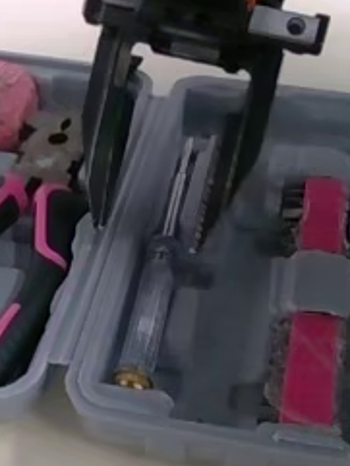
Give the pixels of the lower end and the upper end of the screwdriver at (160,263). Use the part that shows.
(131,389) and (189,137)
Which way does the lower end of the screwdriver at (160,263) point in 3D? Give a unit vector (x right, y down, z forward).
(-0.15, 0.70, -0.70)
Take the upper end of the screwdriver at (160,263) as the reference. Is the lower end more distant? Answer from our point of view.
No
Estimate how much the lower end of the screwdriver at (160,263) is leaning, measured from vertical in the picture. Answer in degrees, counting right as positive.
-13
